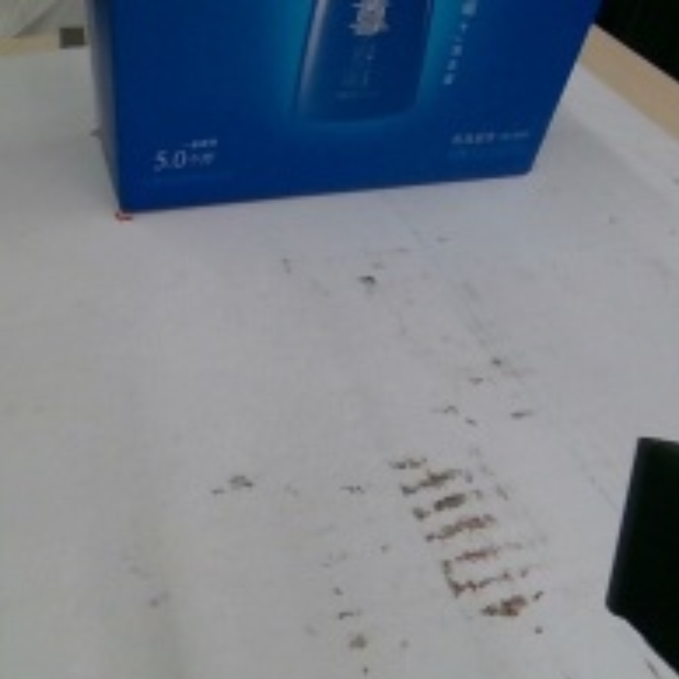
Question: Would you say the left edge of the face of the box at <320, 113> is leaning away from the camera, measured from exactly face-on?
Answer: No.

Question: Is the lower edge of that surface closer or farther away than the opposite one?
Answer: Farther away.

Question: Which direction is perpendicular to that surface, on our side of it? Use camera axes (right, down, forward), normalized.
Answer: [0.32, 0.65, -0.69]

